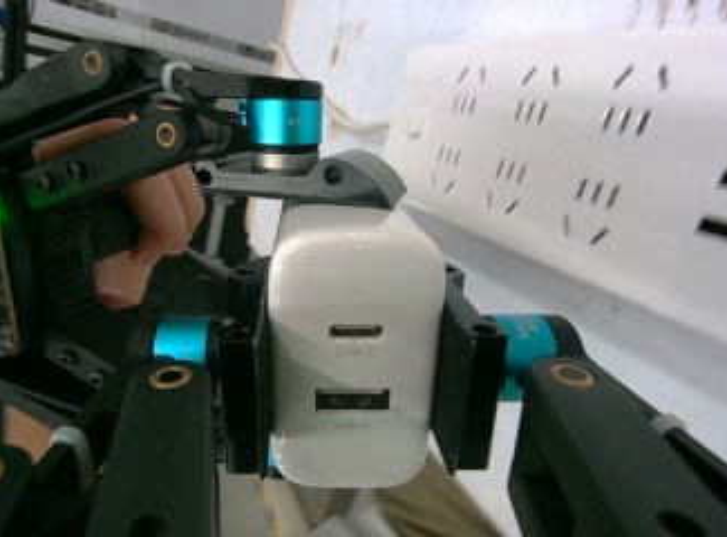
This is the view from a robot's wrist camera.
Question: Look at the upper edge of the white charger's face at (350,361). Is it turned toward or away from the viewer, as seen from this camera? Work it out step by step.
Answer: Normal (right, down, forward): x=0.15, y=0.28, z=-0.95
Result: toward

